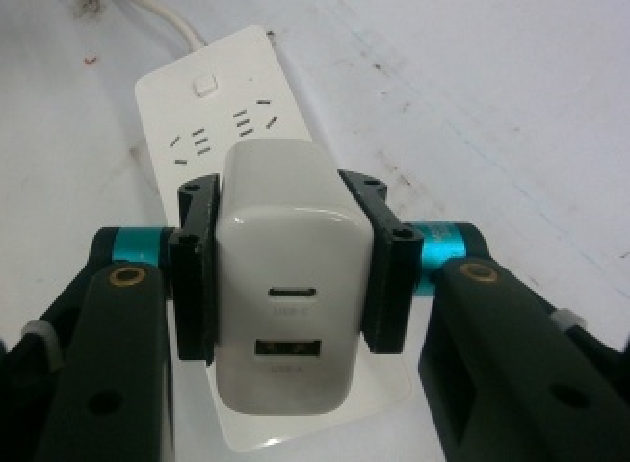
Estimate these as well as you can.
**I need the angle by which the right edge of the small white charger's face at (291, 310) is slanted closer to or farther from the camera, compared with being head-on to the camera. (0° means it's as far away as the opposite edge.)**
5° farther.

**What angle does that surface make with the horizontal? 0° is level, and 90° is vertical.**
40°.

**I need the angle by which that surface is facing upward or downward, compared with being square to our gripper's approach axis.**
3° down.

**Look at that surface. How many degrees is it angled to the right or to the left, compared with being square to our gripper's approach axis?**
1° left.

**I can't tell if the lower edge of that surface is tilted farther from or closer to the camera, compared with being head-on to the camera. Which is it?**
Farther.

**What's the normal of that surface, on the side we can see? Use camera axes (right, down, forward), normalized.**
(0.14, 0.35, -0.93)

